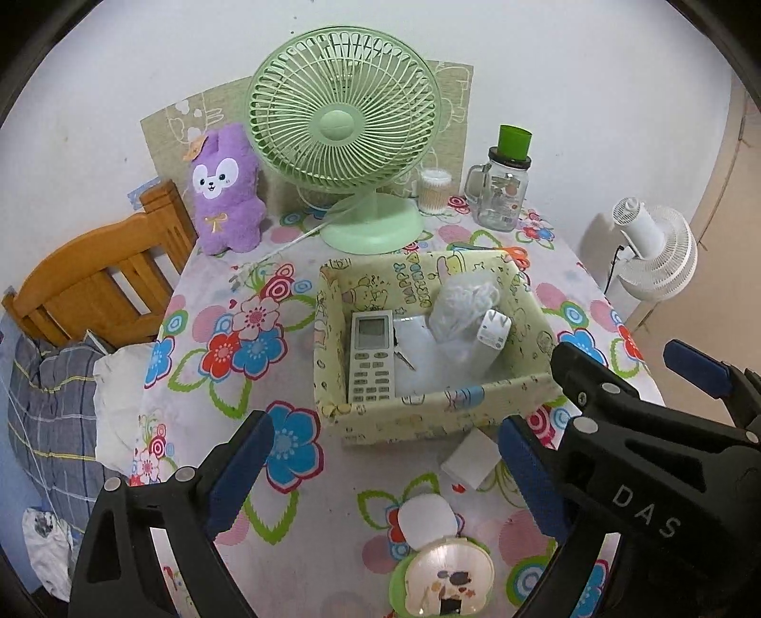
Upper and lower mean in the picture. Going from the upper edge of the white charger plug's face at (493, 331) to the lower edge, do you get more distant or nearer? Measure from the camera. nearer
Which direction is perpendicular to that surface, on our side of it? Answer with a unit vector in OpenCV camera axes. x=0.04, y=-0.66, z=-0.75
